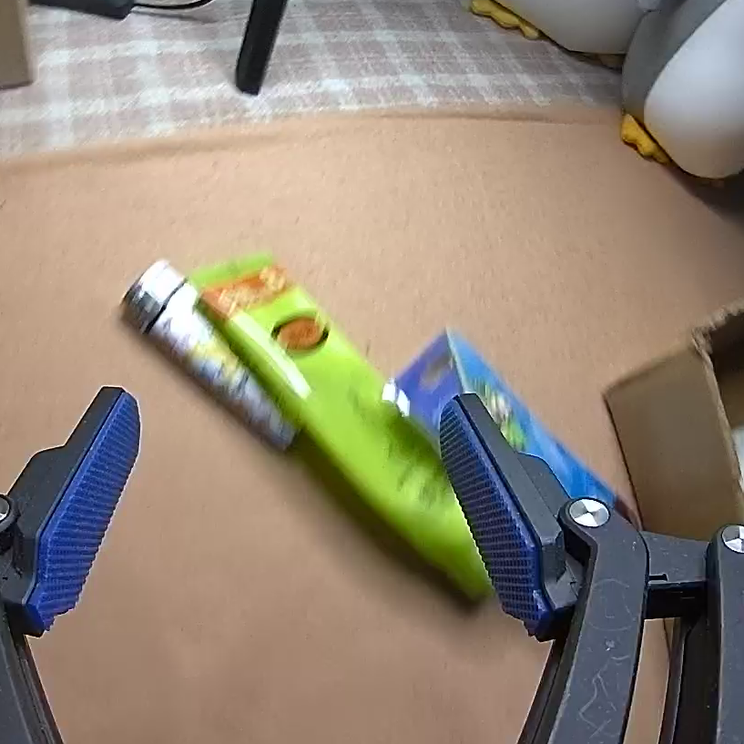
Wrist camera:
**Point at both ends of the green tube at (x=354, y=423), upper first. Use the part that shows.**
(x=219, y=252) and (x=492, y=588)

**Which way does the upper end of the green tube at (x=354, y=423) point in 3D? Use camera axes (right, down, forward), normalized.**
x=-0.63, y=-0.77, z=0.06

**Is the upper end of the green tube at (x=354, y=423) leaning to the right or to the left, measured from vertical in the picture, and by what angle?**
left by 39°

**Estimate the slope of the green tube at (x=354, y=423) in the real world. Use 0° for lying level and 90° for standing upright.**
1°

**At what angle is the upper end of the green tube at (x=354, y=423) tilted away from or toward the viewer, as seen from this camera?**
away by 1°

